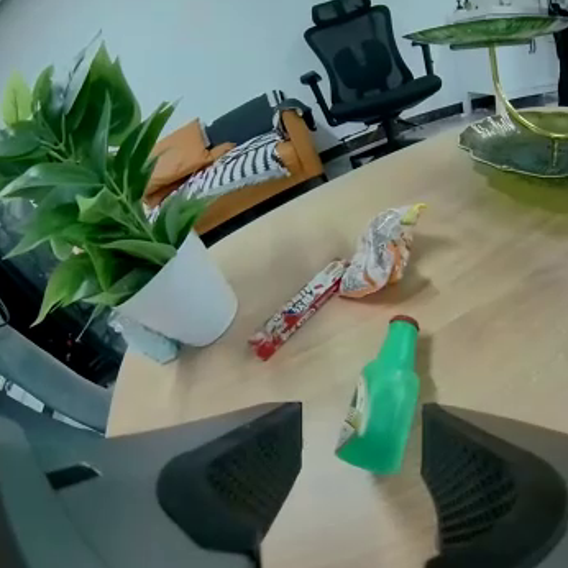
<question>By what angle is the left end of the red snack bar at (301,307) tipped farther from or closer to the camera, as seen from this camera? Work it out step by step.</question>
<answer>Ends: left (254,353); right (347,263)
Axis, right to left (right, down, forward): [-0.73, 0.68, -0.09]
Result: 5 degrees closer</answer>
